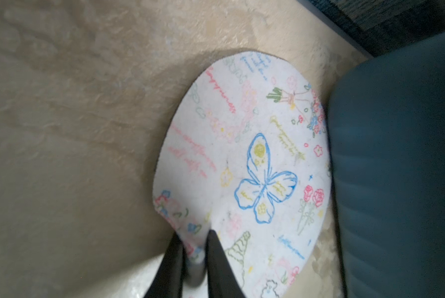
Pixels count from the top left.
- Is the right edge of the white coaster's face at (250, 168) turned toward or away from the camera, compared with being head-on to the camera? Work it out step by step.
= Normal (right, down, forward): x=0.55, y=0.06, z=-0.83
Result: away
